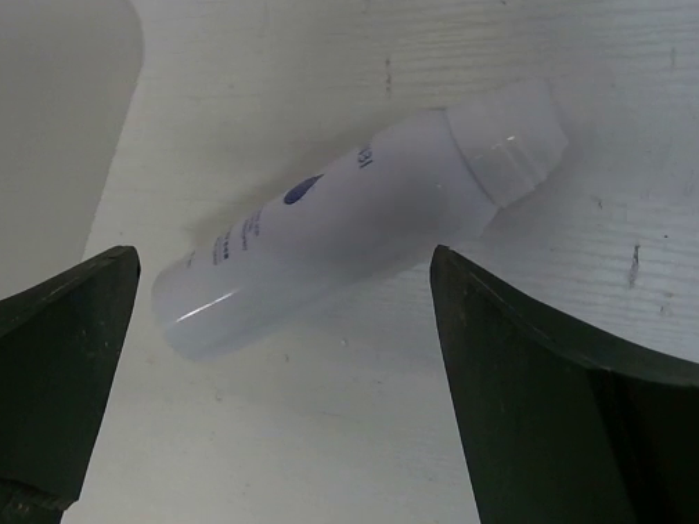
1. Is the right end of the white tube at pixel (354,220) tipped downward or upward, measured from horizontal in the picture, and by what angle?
Upward by 29°.
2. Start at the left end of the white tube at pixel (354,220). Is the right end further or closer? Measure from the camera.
Closer.
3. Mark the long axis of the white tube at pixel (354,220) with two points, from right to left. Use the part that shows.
(556,108) and (161,327)
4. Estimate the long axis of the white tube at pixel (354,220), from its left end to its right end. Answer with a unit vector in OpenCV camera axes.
(0.81, -0.42, -0.41)
